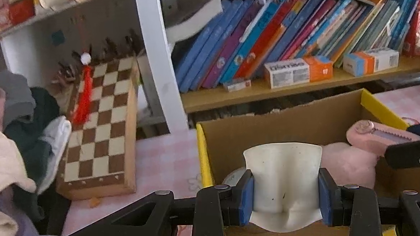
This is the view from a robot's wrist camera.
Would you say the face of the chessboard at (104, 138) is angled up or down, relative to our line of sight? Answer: up
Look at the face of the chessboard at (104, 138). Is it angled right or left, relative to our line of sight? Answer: left
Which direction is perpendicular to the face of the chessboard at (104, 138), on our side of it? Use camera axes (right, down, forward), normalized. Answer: (-0.16, -0.55, -0.82)
